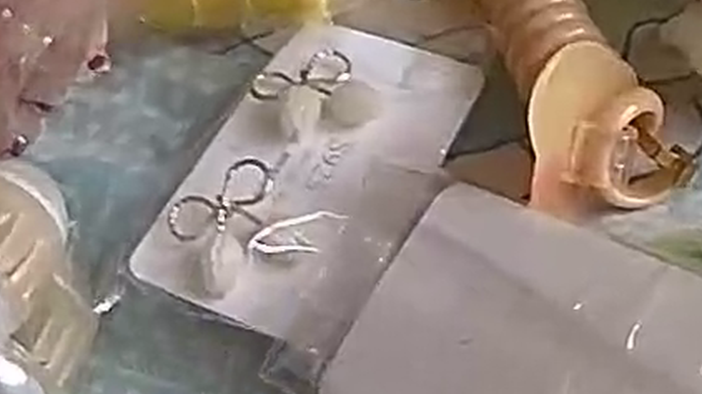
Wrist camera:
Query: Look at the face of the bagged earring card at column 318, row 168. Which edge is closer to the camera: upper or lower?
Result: Lower.
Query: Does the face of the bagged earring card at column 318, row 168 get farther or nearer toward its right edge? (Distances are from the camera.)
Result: Nearer.
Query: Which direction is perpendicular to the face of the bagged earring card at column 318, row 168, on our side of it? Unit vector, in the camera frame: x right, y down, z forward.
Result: [-0.18, -0.61, -0.77]
